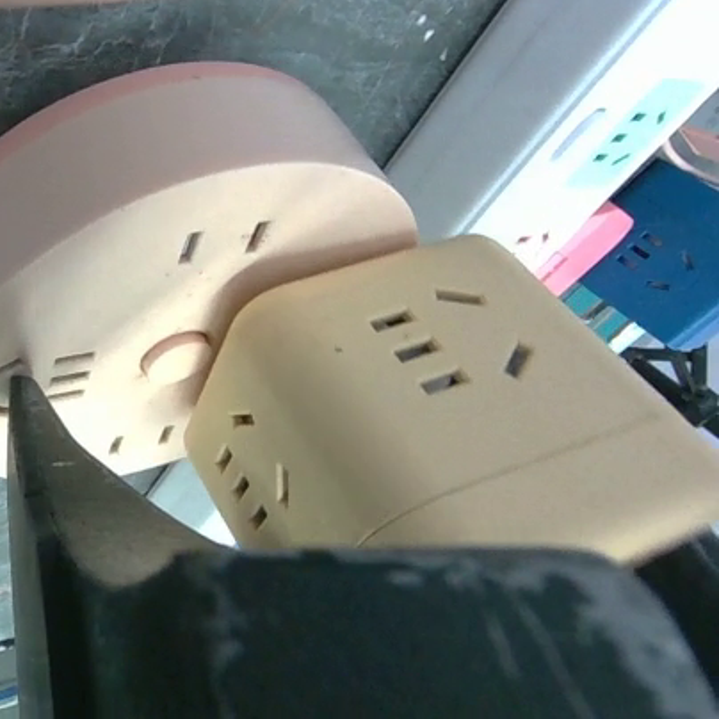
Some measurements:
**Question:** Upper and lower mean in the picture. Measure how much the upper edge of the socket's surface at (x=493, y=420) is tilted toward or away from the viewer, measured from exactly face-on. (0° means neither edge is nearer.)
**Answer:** Away by 43°.

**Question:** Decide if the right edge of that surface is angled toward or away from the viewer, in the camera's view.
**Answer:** Away.

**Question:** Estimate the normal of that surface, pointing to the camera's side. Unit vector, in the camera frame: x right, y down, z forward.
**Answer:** (0.17, -0.71, -0.68)

